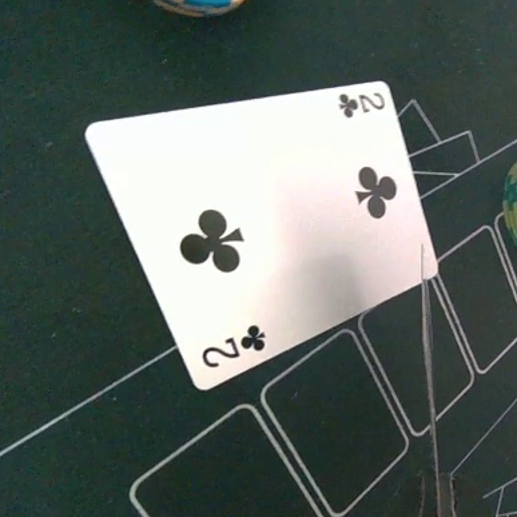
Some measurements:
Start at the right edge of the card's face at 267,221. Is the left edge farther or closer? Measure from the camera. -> Closer.
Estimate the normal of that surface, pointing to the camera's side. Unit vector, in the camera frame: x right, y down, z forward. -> x=0.42, y=-0.09, z=-0.90
